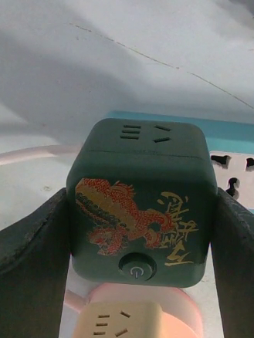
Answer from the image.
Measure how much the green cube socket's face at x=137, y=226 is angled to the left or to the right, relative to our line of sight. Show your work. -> Normal (right, down, forward): x=-0.10, y=0.48, z=-0.87
Result: Left by 5°
